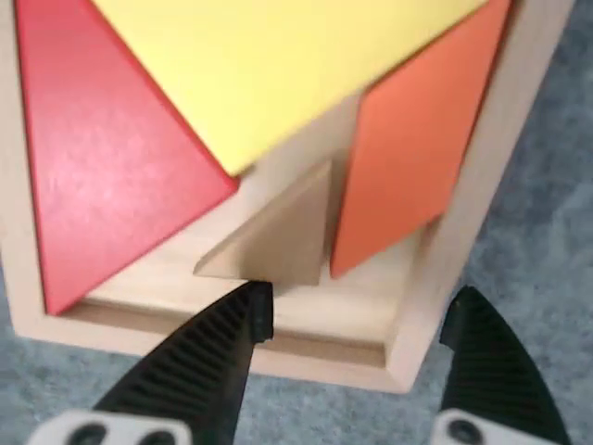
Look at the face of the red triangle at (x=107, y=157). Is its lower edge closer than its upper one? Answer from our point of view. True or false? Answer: False
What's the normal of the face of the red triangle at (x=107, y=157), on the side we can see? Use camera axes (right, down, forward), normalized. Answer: x=-0.06, y=0.43, z=-0.90
